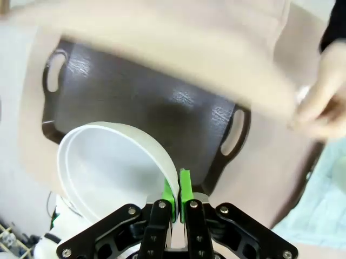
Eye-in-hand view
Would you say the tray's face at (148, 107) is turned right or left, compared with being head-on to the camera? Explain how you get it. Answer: Normal (right, down, forward): x=-0.14, y=0.17, z=-0.98
Result: Left.
